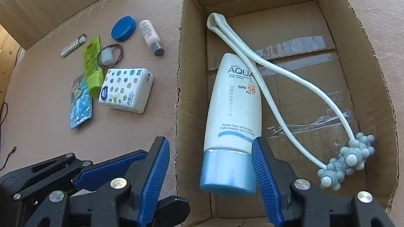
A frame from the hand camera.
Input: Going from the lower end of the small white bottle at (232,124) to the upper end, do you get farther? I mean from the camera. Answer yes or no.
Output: yes
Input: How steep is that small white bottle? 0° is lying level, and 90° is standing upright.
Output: 10°
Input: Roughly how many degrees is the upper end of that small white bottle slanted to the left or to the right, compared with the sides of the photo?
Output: 5° right
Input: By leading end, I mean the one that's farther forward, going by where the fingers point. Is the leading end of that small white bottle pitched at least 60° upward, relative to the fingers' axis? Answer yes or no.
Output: no
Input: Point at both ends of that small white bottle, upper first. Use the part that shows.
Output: (237,53) and (225,195)
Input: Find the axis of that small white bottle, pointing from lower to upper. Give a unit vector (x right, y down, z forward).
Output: x=0.14, y=-0.89, z=0.43
